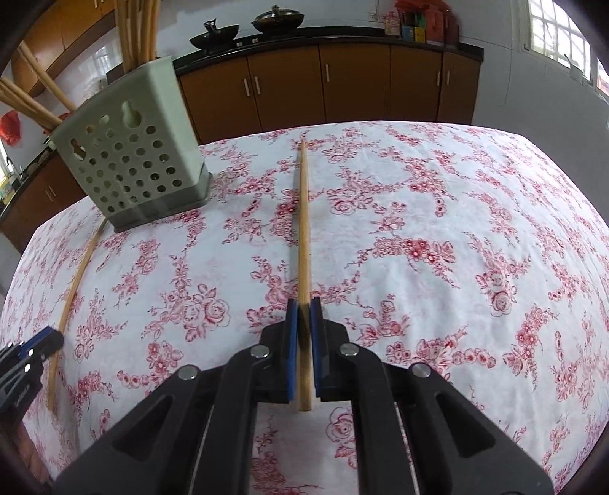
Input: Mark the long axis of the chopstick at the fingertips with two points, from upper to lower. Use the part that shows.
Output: column 303, row 139 and column 305, row 411
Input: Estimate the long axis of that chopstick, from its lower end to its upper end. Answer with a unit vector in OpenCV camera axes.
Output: (-0.01, -0.77, 0.63)
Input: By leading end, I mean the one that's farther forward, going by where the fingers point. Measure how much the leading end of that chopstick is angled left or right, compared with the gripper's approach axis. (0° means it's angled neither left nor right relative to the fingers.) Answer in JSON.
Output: {"direction": "none", "degrees": 0}
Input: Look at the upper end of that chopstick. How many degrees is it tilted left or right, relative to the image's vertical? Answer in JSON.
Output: {"direction": "left", "degrees": 1}
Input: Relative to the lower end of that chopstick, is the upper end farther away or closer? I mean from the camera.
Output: Farther away.
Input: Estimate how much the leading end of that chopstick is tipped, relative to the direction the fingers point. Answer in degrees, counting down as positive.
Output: -36
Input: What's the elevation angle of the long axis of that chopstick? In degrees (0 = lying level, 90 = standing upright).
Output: 0 degrees.
